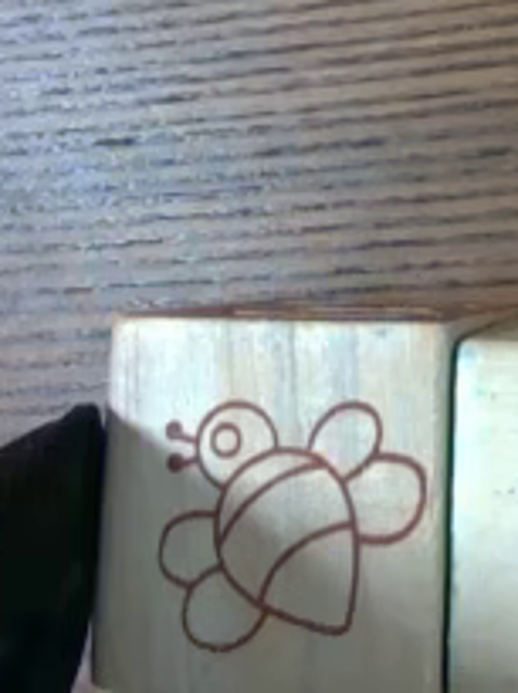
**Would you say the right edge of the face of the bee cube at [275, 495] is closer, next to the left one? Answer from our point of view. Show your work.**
Normal (right, down, forward): (-0.45, 0.05, -0.89)
Result: Yep

